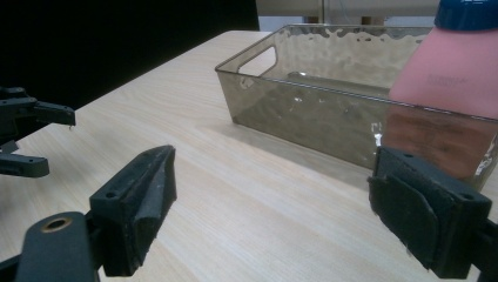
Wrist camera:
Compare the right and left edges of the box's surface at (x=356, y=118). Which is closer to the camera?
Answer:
Right.
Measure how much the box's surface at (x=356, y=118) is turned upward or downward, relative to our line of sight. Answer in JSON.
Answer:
{"direction": "down", "degrees": 38}
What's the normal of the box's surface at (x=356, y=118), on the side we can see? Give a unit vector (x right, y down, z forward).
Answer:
x=-0.61, y=0.63, z=-0.48
